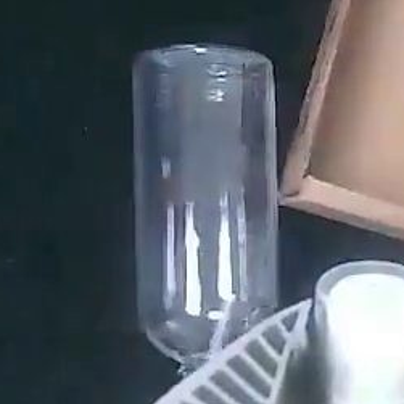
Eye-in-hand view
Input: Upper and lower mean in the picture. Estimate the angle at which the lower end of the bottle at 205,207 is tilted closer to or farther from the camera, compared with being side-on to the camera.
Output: closer by 2 degrees
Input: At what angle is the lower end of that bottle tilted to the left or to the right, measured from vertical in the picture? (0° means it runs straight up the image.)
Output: left by 1 degree
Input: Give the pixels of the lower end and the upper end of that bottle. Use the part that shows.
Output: 202,369 and 208,45
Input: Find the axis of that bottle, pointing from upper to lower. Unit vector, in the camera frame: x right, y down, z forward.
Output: (-0.02, 1.00, -0.05)
